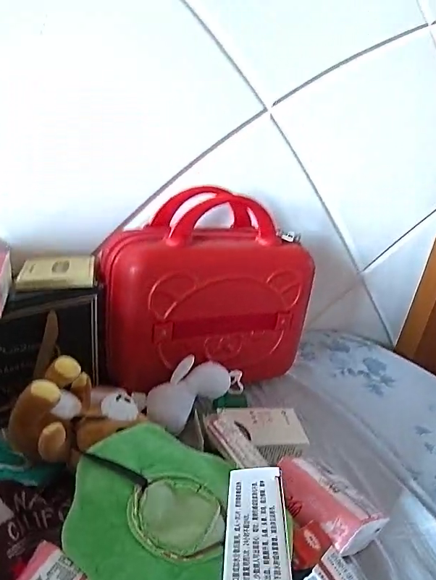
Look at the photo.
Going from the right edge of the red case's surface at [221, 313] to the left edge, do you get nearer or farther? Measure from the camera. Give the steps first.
Normal (right, down, forward): (0.44, 0.33, -0.84)
Result: nearer

